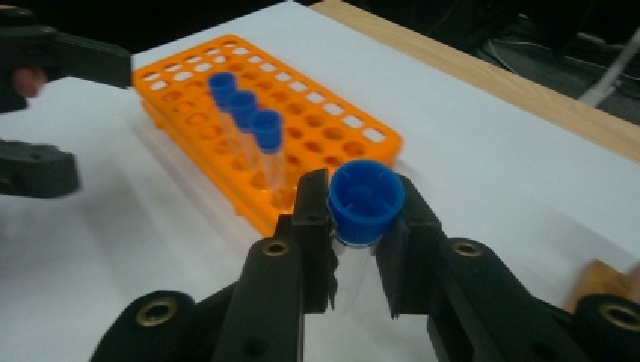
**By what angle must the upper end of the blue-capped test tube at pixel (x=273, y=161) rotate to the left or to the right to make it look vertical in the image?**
Turn it right by 13°

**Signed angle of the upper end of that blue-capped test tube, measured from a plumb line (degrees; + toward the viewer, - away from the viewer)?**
7

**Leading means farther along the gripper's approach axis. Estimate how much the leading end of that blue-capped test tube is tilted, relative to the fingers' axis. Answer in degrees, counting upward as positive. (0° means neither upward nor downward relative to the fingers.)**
-51

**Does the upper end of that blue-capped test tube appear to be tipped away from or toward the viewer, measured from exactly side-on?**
Toward

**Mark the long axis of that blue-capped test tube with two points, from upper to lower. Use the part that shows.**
(x=261, y=110) and (x=285, y=211)

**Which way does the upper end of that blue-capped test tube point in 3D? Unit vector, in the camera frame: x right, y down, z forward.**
x=-0.02, y=-0.54, z=-0.84

